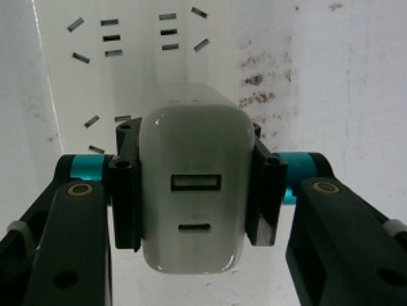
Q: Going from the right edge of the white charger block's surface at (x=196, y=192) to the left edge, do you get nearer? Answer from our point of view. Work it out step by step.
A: Normal (right, down, forward): [0.17, 0.32, -0.93]
Result: Yes.
